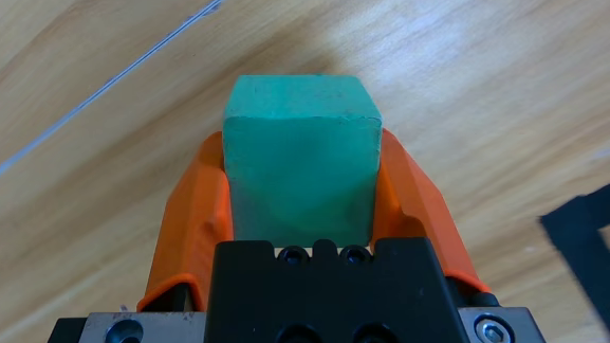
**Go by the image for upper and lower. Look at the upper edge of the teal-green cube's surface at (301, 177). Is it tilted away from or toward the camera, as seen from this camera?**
Toward.

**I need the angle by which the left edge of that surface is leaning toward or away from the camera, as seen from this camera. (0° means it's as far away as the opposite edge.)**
Toward by 4 deg.

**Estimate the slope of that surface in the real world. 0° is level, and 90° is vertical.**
4 deg.

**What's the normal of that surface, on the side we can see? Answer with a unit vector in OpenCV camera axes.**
x=0.07, y=0.50, z=-0.86

